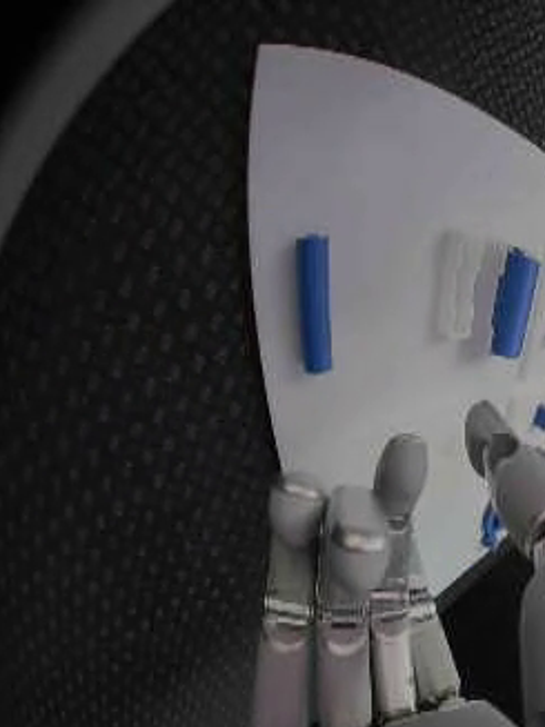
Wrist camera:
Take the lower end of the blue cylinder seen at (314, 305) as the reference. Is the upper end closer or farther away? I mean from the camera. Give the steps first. Ends: upper (314, 236); lower (318, 373)
Axis, lower to upper (right, down, forward): x=-0.17, y=-0.94, z=-0.31
Result: closer
